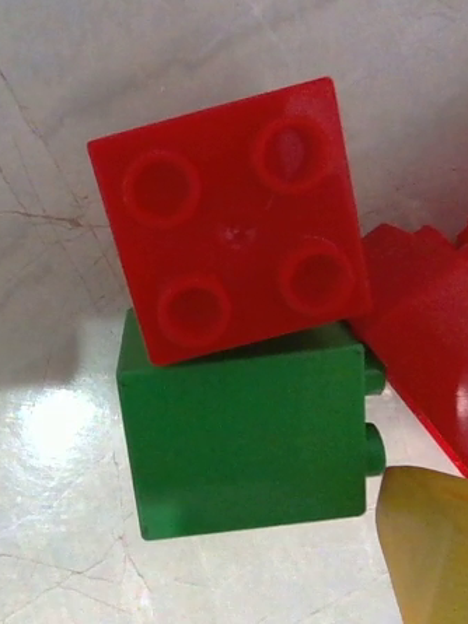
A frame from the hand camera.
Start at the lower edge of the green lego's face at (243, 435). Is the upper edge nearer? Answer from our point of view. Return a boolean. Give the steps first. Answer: Normal (right, down, forward): (0.14, 0.33, -0.94)
Result: true
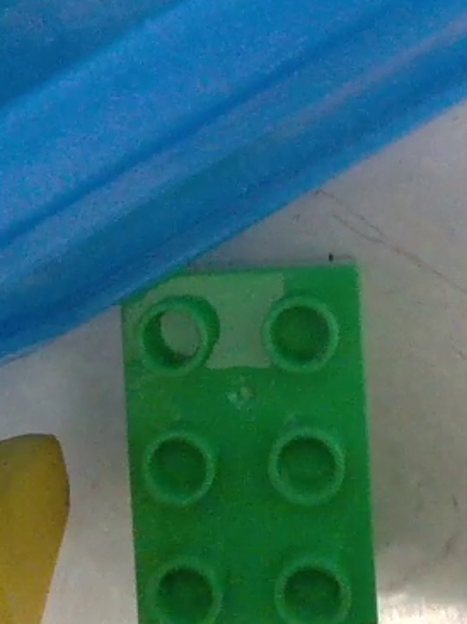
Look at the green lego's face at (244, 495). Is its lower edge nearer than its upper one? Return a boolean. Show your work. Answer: Normal (right, down, forward): (-0.16, 0.10, -0.98)
Result: false
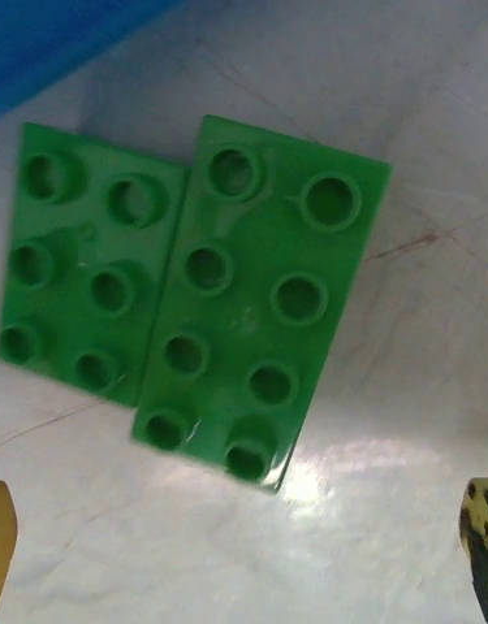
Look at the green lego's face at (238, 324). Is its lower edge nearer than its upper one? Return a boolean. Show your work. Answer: Normal (right, down, forward): (-0.18, 0.25, -0.95)
Result: false
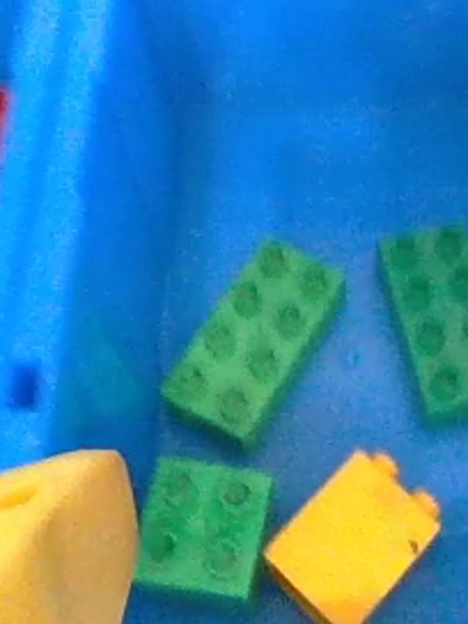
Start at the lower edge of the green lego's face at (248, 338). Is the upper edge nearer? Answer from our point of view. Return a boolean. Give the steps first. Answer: Normal (right, down, forward): (-0.05, -0.43, -0.90)
Result: false
